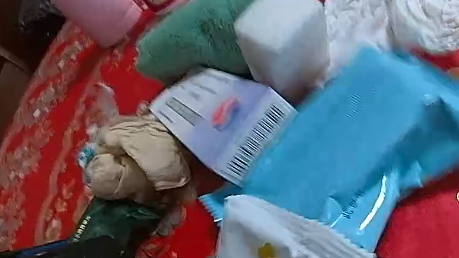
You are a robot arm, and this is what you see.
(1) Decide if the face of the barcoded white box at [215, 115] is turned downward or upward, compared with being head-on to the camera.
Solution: Up.
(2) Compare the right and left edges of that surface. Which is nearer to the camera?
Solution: Right.
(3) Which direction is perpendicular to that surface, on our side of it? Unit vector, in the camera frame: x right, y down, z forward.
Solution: x=-0.64, y=-0.53, z=-0.55
